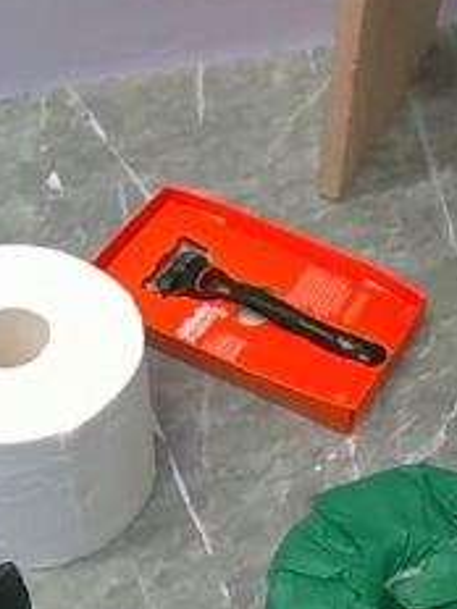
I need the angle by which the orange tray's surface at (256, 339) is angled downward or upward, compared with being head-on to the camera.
40° upward.

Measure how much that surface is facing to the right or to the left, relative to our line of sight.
3° to the right.

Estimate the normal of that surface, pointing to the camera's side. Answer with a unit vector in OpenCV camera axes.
(0.02, -0.66, -0.75)

